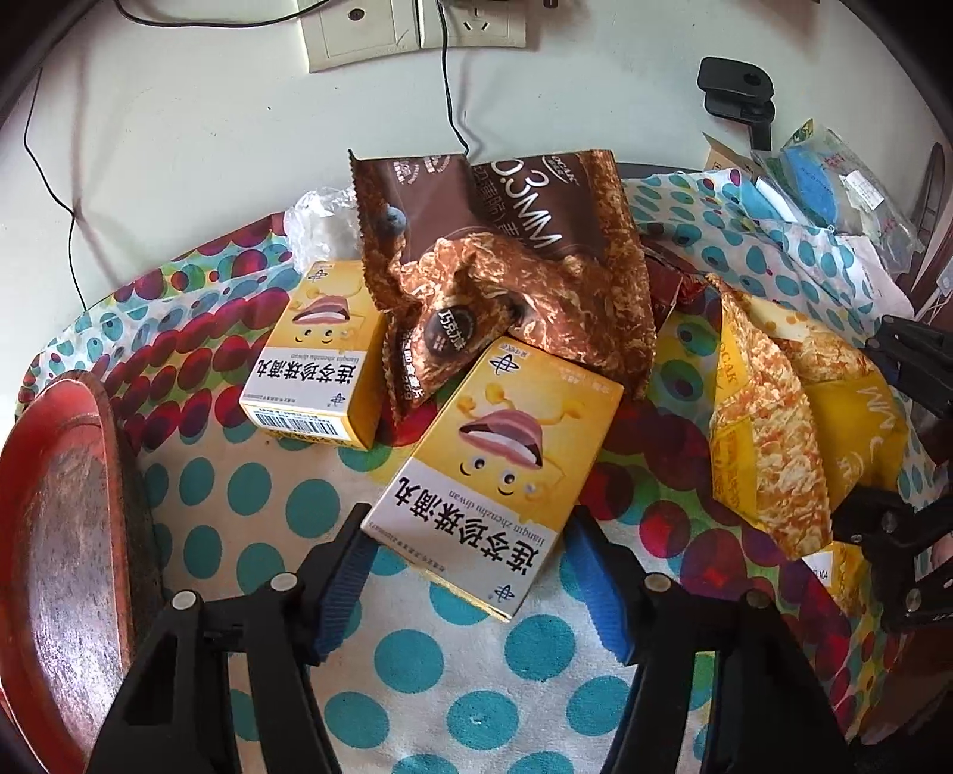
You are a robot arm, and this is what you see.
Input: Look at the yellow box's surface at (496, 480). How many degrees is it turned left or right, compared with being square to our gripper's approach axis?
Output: 0 degrees
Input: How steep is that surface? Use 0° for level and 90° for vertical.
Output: 4 degrees
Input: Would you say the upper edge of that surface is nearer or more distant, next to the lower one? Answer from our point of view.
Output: more distant
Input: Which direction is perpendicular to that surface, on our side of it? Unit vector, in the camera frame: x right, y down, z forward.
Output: (0.03, -0.54, -0.84)
